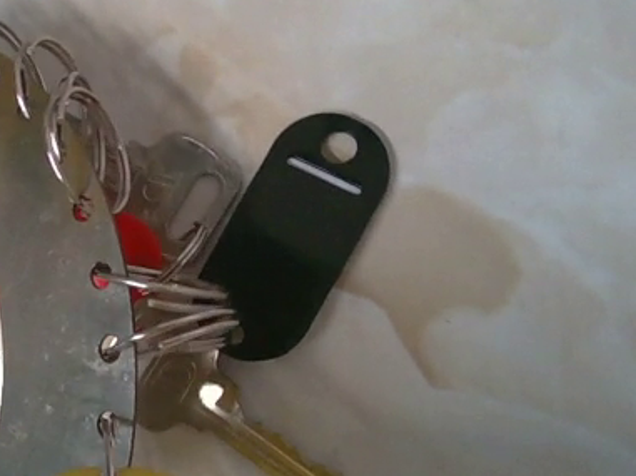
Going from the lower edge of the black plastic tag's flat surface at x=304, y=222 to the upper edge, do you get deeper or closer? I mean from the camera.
deeper

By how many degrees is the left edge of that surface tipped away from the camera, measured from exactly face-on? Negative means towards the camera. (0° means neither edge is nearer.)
6

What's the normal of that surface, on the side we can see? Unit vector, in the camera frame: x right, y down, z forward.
x=-0.09, y=-0.18, z=-0.98

